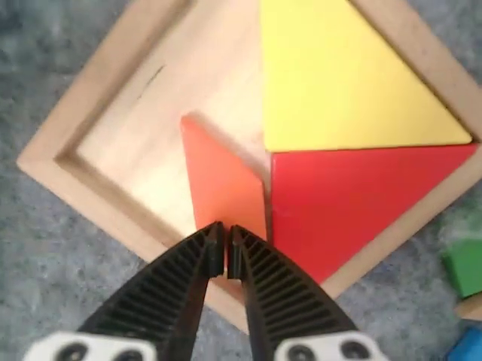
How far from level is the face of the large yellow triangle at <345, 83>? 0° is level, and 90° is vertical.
2 degrees

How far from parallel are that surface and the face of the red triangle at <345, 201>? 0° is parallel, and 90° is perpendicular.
1 degree

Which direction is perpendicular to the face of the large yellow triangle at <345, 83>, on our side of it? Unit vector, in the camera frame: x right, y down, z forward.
(-0.03, 0.30, -0.95)

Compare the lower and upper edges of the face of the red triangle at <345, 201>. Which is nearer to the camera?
The upper edge

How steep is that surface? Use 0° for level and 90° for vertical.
3 degrees

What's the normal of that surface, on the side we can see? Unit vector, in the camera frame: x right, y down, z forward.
(-0.01, 0.31, -0.95)

